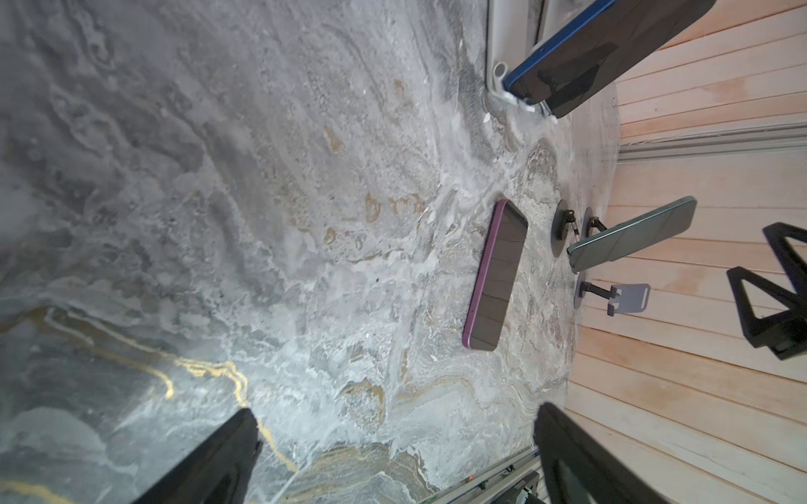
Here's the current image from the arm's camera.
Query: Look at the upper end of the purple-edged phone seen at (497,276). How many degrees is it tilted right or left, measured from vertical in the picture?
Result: right by 14 degrees
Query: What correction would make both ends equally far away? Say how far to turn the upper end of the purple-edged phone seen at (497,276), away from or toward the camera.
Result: turn it toward the camera by 5 degrees
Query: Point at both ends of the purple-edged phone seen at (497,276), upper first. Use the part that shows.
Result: (516,199) and (478,351)
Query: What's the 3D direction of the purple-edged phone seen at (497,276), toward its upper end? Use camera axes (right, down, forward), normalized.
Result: (0.27, -0.96, 0.08)
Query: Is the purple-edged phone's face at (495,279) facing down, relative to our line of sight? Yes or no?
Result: yes
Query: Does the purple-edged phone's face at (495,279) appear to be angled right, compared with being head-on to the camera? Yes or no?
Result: yes
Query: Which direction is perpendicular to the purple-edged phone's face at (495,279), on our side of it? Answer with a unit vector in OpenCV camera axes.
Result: (0.70, 0.14, -0.70)
